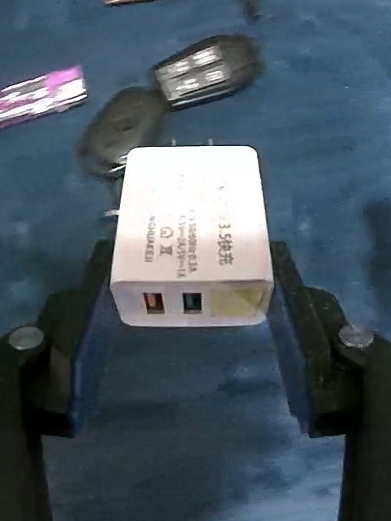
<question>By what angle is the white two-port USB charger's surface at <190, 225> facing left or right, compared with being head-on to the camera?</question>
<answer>Right by 1 deg.</answer>
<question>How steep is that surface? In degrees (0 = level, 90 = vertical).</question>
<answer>20 deg.</answer>
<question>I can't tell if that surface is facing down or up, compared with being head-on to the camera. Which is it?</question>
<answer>Up.</answer>
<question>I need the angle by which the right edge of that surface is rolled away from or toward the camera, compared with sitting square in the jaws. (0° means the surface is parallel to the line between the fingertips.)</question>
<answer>0 deg.</answer>
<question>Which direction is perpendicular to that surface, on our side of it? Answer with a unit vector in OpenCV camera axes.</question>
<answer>(0.02, -0.45, -0.90)</answer>
